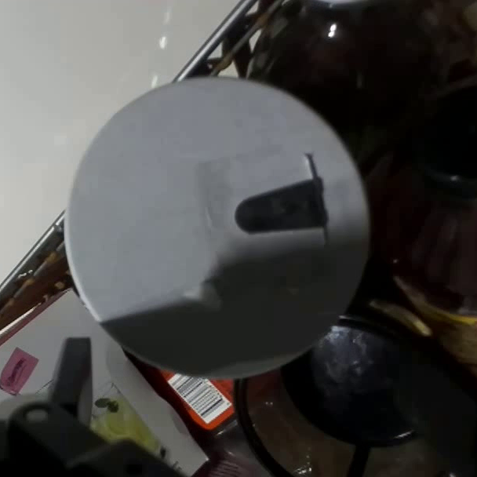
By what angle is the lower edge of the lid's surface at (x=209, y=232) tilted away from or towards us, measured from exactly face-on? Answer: Towards by 2 deg
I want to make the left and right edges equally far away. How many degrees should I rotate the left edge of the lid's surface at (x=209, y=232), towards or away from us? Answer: Turn it away from us by 4 deg
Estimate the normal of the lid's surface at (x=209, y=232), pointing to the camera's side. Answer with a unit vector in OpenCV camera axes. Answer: x=0.12, y=-0.03, z=-0.99
